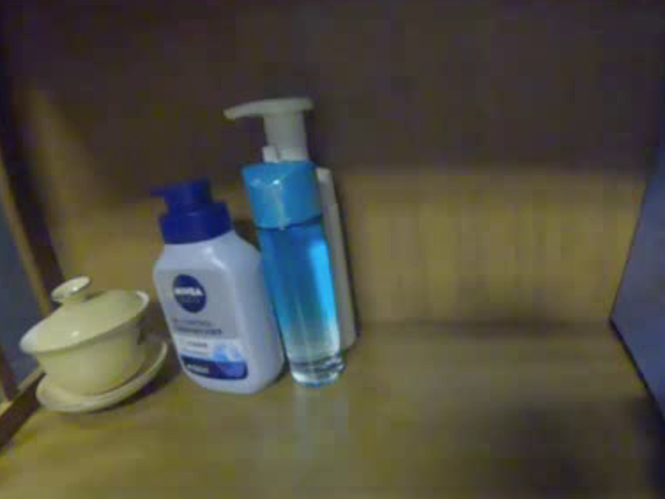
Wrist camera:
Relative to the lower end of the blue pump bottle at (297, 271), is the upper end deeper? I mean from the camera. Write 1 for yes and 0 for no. 0
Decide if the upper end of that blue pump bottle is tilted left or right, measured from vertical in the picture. left
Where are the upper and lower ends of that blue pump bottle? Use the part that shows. (276, 160) and (321, 383)
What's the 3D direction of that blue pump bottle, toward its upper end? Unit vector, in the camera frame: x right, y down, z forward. [-0.13, -0.93, -0.33]
